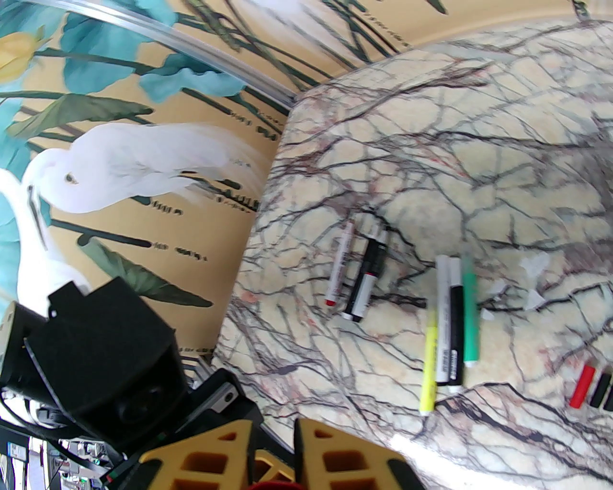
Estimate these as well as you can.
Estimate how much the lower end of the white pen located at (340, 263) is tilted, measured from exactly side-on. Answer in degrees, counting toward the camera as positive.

12

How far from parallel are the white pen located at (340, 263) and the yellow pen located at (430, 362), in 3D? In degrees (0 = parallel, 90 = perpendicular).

13 degrees

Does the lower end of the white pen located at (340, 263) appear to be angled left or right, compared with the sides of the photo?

left

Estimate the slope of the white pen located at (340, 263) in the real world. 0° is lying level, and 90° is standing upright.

2 degrees

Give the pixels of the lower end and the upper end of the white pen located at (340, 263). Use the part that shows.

(329, 306) and (350, 219)

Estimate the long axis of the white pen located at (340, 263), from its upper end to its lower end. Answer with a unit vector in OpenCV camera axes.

(-0.25, 0.94, -0.23)

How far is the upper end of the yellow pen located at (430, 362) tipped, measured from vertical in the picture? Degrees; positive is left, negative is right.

-3

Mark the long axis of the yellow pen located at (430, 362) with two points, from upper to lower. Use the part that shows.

(431, 308) and (425, 415)

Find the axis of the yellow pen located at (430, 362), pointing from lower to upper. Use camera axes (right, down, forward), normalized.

(0.07, -0.92, 0.38)

